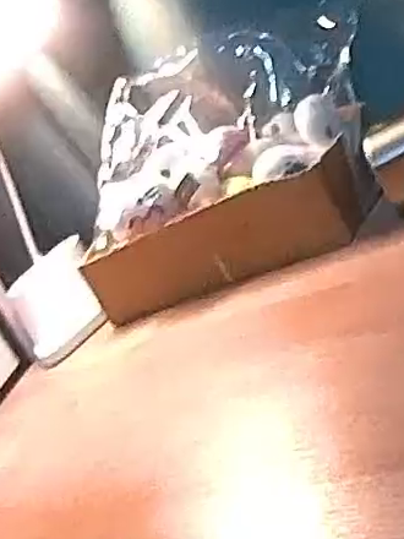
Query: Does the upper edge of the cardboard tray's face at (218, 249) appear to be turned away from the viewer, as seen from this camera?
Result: no
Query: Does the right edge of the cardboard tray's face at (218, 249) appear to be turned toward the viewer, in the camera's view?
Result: yes
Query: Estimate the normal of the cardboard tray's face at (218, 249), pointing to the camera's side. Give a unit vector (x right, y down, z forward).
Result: [-0.38, 0.57, -0.73]
